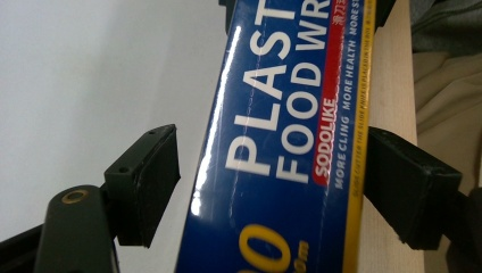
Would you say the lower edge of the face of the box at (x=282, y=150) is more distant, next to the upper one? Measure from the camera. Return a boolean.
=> false
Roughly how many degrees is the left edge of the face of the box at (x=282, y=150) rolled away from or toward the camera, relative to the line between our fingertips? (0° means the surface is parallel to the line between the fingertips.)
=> 3° away
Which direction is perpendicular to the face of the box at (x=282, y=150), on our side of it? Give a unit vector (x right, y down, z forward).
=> (-0.06, -0.21, -0.98)
